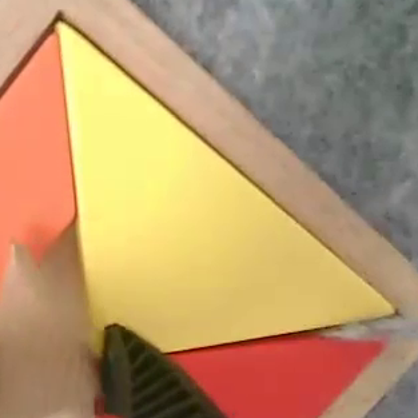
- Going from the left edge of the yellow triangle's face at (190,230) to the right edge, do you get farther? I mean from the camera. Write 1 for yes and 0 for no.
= 1
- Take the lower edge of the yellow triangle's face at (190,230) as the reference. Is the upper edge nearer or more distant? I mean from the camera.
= Nearer
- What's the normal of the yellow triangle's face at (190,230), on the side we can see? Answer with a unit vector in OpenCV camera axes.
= [0.35, 0.21, -0.91]
